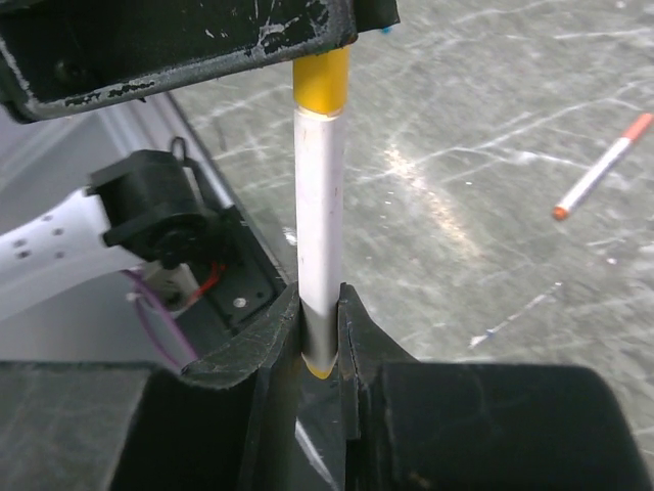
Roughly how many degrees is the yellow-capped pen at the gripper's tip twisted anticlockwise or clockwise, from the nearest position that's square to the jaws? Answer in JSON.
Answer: {"direction": "clockwise", "degrees": 1}
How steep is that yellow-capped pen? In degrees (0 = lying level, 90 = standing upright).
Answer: 41°
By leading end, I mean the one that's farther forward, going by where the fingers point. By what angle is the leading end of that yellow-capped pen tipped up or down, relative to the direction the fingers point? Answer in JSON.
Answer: {"direction": "up", "degrees": 72}
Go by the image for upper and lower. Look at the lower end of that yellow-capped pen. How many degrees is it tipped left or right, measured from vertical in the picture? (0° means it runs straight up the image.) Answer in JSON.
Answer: {"direction": "none", "degrees": 0}
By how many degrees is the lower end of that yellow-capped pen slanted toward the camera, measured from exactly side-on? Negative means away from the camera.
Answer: -34
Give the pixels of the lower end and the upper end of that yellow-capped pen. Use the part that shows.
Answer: column 321, row 378 and column 318, row 47
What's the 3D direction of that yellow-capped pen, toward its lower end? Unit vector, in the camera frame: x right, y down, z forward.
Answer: [0.00, 0.84, 0.54]
